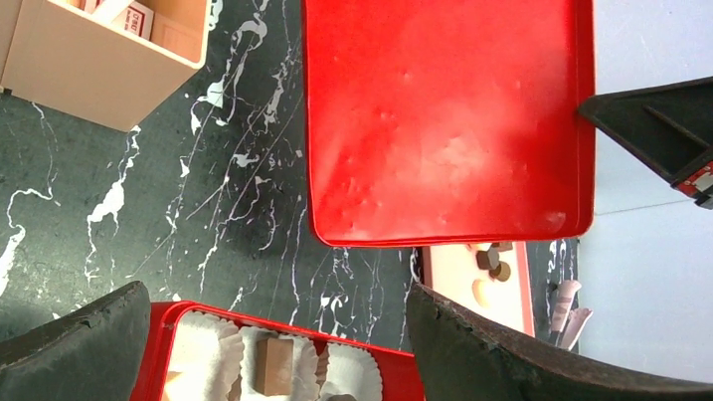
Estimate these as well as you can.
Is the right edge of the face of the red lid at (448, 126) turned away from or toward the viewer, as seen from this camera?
Away from the viewer
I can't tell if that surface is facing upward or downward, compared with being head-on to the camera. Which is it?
Upward
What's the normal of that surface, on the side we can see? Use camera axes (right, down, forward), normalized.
(0.38, -0.12, -0.92)
